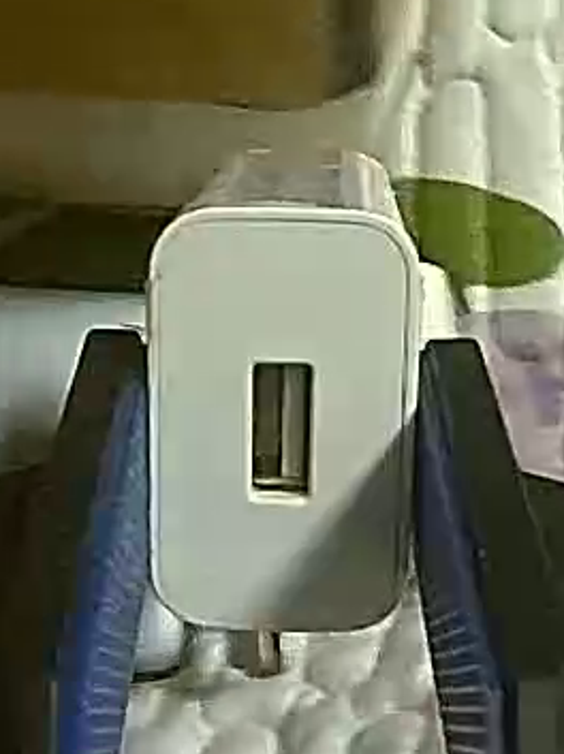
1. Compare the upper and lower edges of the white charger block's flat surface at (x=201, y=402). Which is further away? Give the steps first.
Normal (right, down, forward): [-0.04, 0.24, -0.97]
Result: Lower.
